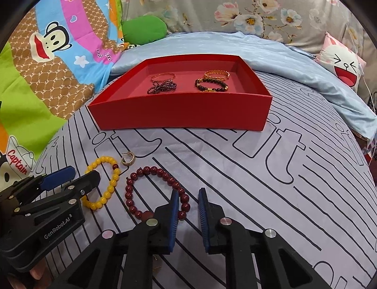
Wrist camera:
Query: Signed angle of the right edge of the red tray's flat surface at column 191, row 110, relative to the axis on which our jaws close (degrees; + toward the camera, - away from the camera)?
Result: 7
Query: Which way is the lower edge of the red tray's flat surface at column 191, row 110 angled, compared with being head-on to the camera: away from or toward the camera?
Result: Away from the camera
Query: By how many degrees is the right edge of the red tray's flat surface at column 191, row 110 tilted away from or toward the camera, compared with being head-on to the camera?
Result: Toward the camera by 8 degrees
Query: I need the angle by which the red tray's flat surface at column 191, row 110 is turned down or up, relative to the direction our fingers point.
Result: Down by 40 degrees
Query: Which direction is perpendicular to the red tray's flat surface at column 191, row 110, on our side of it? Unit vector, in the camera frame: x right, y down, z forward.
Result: x=-0.13, y=0.75, z=-0.65
